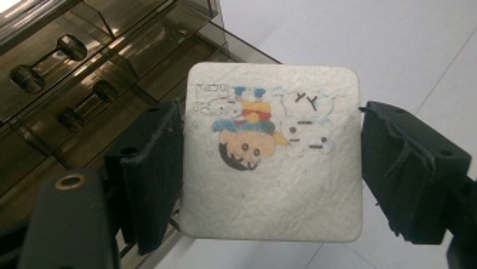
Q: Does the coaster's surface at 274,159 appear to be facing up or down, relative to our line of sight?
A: up
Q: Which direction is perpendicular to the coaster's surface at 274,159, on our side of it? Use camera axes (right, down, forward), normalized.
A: x=-0.04, y=-0.24, z=-0.97
